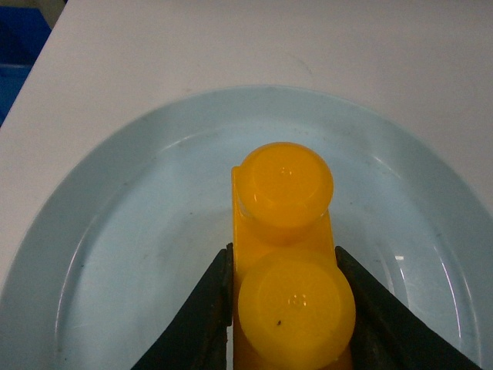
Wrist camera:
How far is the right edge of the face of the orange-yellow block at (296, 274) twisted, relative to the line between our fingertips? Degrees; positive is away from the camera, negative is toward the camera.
-1

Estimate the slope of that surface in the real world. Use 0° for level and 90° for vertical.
6°

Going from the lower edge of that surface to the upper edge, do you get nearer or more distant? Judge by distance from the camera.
more distant

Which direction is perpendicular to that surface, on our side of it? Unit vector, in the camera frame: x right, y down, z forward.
x=-0.05, y=-0.43, z=-0.90

